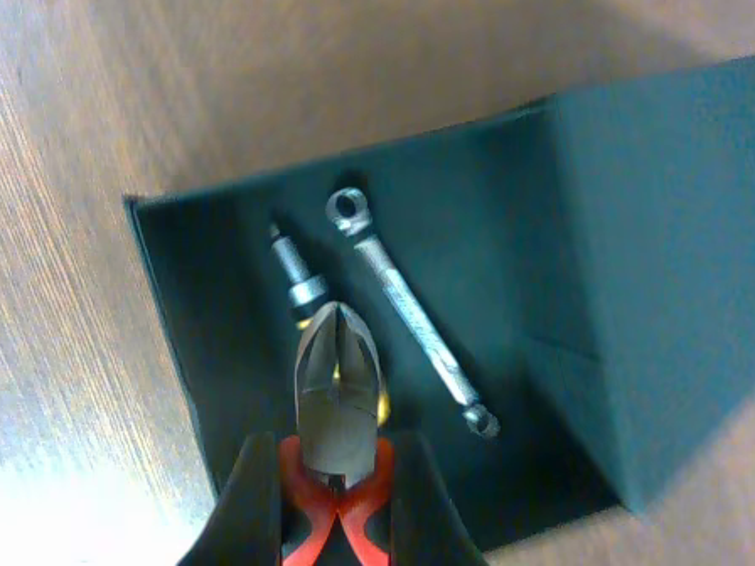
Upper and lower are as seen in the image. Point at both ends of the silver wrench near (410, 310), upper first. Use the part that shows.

(334, 192) and (491, 437)

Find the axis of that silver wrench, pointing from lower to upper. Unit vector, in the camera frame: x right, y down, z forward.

x=-0.53, y=-0.82, z=-0.22

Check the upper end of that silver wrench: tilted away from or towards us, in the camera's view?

Towards

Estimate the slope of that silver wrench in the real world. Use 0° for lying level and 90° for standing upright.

0 degrees

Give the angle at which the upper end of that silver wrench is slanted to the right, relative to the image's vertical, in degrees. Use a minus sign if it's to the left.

-33

